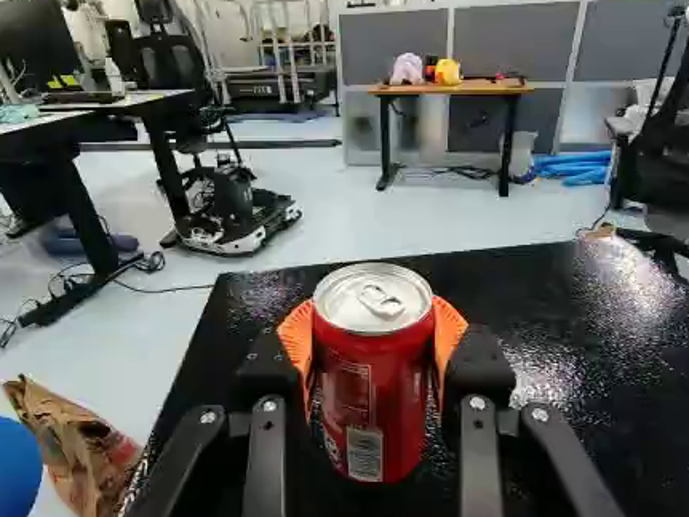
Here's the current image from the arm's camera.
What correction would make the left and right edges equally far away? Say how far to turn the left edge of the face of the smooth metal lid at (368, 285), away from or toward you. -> 0°.
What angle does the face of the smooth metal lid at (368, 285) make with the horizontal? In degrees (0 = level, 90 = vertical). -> 6°.
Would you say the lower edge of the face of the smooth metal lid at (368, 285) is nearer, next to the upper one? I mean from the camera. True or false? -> True.
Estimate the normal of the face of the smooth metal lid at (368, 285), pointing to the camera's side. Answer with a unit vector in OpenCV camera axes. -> x=-0.03, y=-0.81, z=-0.58
